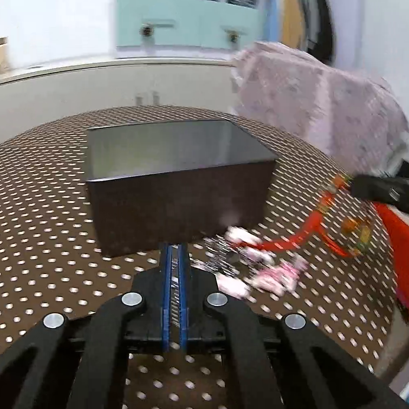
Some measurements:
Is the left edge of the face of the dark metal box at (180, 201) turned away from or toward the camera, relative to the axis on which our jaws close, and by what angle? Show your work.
Normal (right, down, forward): (0.39, 0.58, -0.71)
Line between the fingertips: (0.99, 0.00, 0.13)
Result: 17 deg toward.
